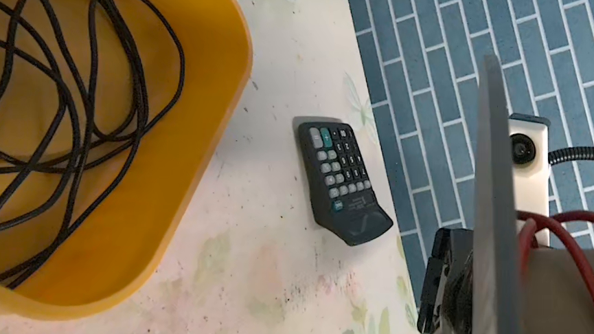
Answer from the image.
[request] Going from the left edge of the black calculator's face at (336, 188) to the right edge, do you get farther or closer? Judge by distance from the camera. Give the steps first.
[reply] Normal (right, down, forward): [0.76, -0.36, -0.54]
Result: farther
